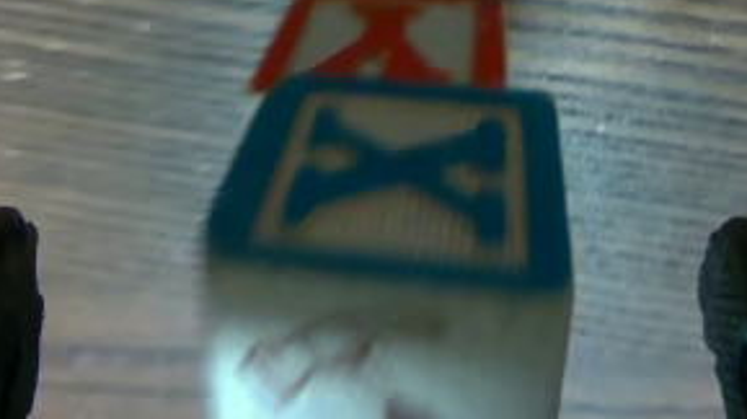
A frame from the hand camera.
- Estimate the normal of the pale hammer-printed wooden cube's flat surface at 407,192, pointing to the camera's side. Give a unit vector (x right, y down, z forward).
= (-0.02, -0.74, -0.67)
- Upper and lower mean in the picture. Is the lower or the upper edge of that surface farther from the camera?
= Upper
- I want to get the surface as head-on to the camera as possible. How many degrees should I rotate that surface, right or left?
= 0 degrees
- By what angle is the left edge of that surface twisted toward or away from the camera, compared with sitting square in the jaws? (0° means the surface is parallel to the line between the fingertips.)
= 1 degree away
